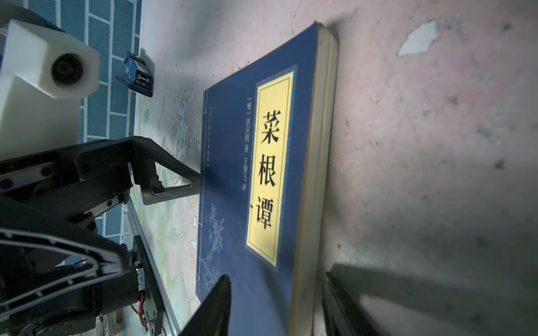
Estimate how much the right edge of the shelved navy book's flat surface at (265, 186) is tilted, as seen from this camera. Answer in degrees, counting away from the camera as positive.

-50

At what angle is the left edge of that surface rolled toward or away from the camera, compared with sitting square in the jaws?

48° away

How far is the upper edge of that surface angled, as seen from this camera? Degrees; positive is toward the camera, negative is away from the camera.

0

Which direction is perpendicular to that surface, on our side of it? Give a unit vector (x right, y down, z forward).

(-0.75, -0.06, -0.66)

